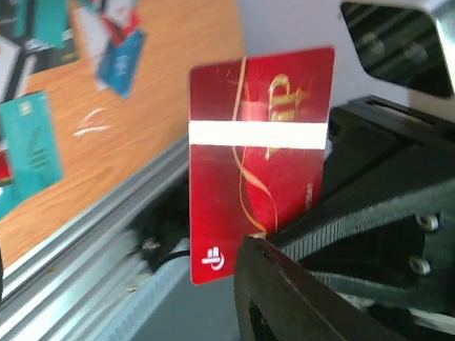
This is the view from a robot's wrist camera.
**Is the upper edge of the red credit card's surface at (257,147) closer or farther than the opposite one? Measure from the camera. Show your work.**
Normal (right, down, forward): (0.44, 0.46, -0.78)
Result: Closer.

